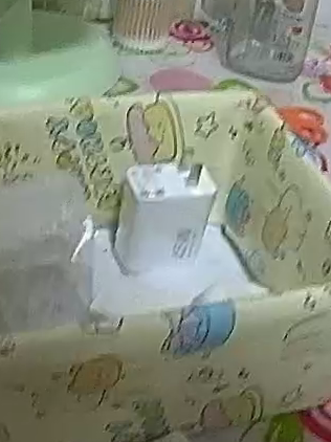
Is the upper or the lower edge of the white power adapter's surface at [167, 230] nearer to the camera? upper
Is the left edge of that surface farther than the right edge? no
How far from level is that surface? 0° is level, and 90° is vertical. 89°
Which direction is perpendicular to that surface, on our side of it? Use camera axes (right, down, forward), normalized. (0.29, 0.67, -0.69)
